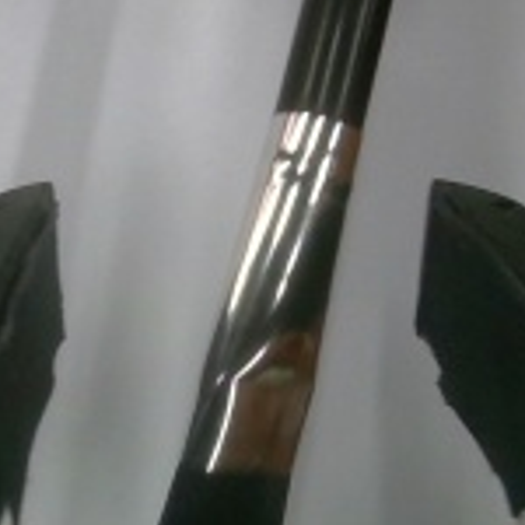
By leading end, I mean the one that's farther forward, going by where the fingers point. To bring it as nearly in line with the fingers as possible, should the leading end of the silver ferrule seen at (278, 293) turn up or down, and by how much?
turn it 64 degrees down
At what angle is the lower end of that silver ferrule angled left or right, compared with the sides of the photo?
13 degrees left
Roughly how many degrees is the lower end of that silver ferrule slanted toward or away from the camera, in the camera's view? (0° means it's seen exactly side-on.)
3 degrees toward
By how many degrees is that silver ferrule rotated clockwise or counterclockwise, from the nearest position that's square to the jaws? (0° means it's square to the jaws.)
16 degrees clockwise
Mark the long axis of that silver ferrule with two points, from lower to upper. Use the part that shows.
(234, 479) and (321, 115)
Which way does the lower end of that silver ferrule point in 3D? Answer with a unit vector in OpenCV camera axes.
x=-0.24, y=0.97, z=-0.08
